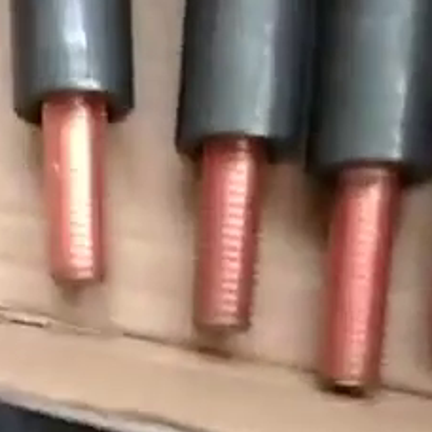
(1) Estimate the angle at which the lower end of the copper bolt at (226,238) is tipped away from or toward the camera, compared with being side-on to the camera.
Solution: 5° toward the camera
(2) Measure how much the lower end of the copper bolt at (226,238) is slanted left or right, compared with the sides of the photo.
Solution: 3° left
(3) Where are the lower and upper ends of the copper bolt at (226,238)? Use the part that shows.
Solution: (221,335) and (231,136)
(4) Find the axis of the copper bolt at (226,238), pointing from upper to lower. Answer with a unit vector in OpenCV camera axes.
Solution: x=-0.03, y=0.99, z=-0.11
